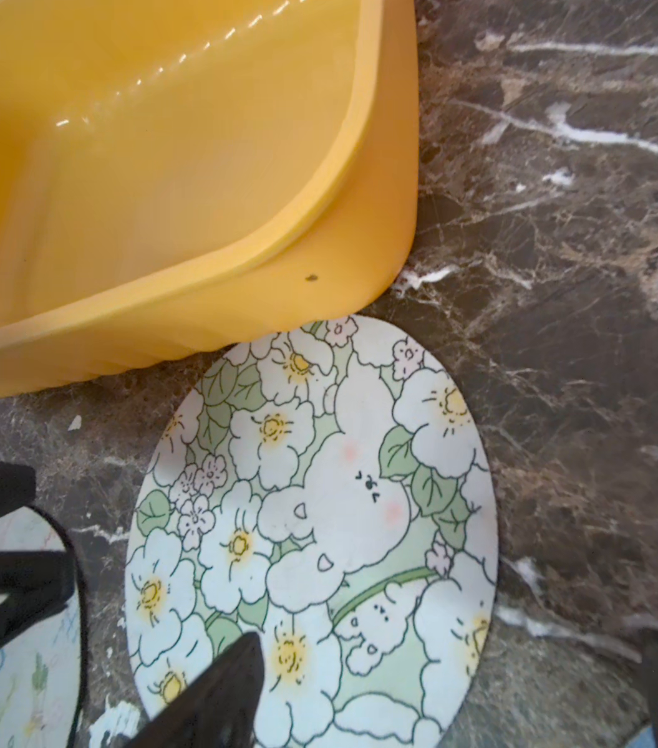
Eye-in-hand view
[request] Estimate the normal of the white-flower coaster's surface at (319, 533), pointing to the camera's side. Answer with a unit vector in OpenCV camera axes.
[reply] x=-0.57, y=-0.29, z=-0.77
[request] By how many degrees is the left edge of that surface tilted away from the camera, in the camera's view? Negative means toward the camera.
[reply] 36
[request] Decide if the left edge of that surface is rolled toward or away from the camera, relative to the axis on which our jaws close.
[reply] away
